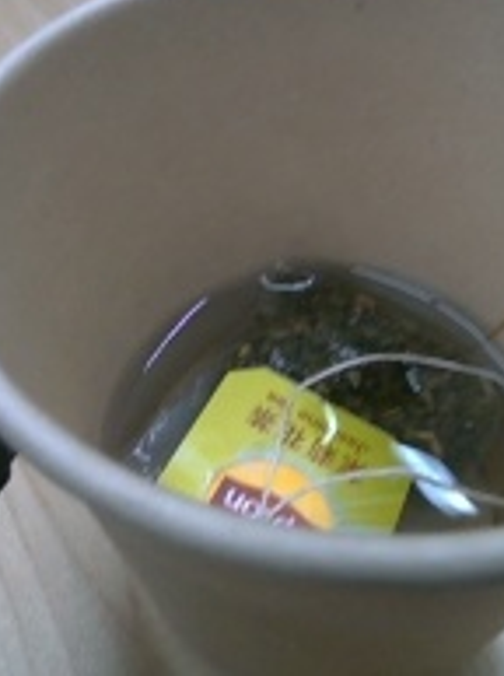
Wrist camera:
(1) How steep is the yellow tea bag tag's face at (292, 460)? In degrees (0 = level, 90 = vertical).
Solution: 9°
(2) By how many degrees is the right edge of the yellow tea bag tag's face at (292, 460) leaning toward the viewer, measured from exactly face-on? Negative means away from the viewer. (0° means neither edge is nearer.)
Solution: 1
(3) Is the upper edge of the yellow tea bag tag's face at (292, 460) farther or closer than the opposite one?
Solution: farther
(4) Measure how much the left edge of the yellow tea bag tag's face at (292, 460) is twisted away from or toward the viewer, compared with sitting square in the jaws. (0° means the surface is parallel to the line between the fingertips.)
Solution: away by 6°
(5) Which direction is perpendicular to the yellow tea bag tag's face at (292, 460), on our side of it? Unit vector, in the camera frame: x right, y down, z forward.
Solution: x=-0.06, y=-0.47, z=-0.88
